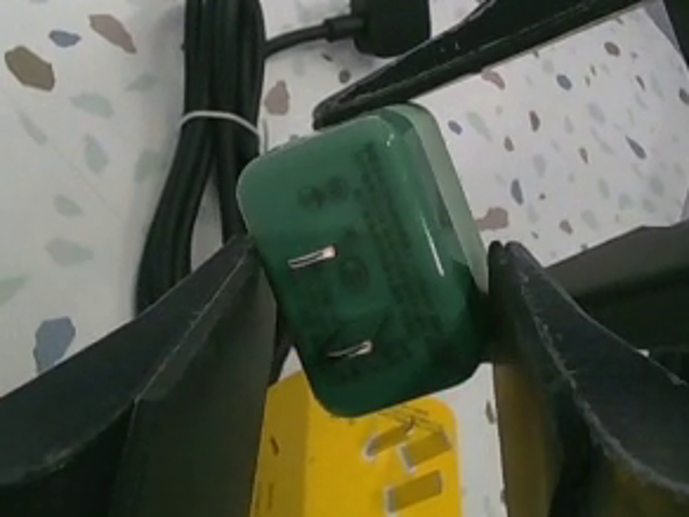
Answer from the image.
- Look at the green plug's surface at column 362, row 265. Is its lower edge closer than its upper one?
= No
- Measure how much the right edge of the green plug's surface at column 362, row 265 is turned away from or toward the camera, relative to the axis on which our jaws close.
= Toward the camera by 7 deg
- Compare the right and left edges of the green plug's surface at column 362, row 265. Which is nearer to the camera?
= The right edge
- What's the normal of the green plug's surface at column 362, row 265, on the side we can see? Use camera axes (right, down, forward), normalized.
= (-0.20, 0.20, -0.96)
